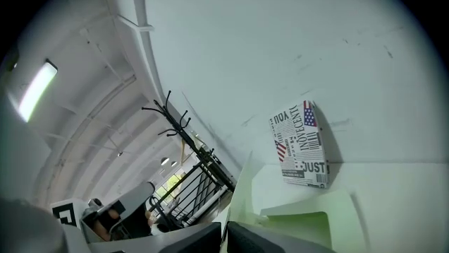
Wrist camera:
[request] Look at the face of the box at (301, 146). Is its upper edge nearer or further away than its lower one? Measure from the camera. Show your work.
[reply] Normal (right, down, forward): x=-0.90, y=0.18, z=-0.39
Result: nearer
